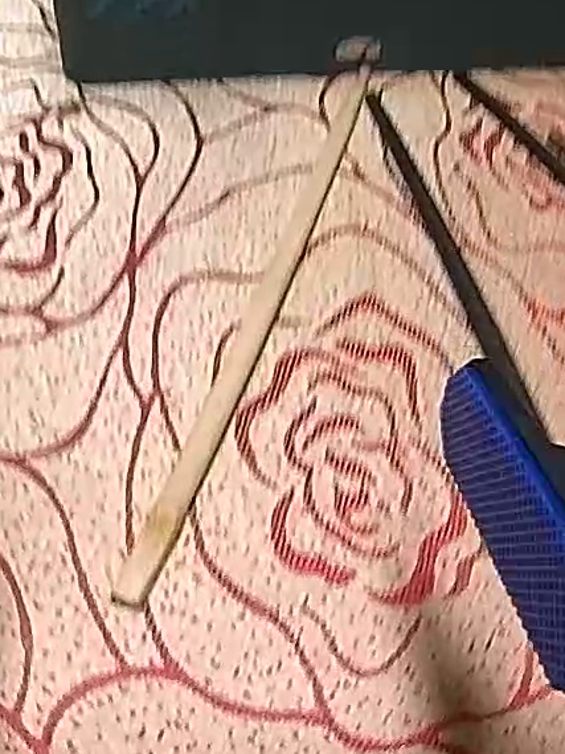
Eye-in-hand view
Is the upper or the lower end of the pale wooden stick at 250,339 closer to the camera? Lower
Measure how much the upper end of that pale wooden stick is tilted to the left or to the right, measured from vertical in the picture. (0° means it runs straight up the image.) Right by 25 deg
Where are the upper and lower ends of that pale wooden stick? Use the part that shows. 368,66 and 121,605
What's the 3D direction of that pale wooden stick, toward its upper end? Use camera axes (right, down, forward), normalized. x=0.31, y=-0.77, z=0.56
